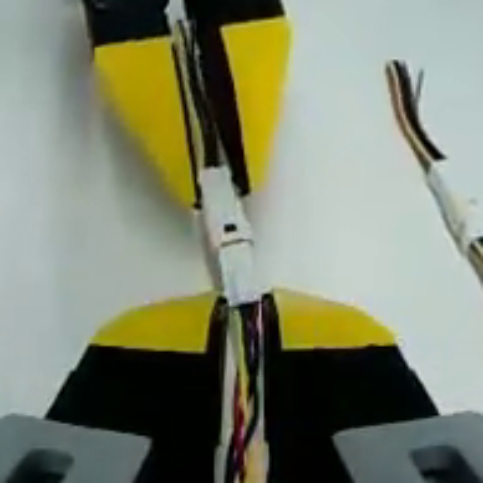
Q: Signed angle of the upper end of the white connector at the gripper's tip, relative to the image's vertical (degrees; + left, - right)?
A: 15
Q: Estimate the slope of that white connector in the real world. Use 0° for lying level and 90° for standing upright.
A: 16°
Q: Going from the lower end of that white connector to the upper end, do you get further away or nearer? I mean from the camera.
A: further away
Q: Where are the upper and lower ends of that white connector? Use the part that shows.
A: (x=210, y=168) and (x=247, y=304)
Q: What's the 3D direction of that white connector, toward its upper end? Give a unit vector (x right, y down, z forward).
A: x=-0.25, y=-0.92, z=0.29
